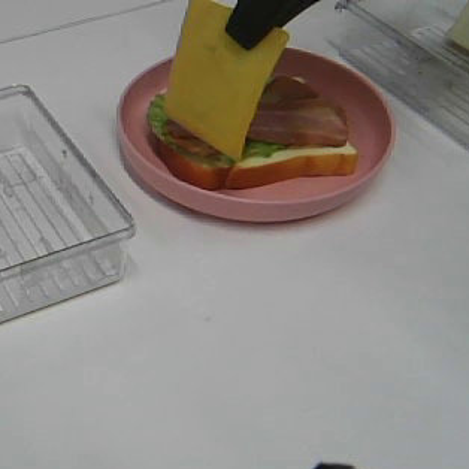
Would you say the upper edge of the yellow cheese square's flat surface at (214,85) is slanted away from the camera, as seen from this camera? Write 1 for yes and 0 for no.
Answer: 0
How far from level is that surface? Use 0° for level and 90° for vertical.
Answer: 88°.
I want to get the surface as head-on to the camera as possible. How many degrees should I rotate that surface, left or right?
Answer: Turn it right by 40°.
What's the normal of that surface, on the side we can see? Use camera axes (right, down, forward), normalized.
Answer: x=-0.59, y=0.44, z=-0.67
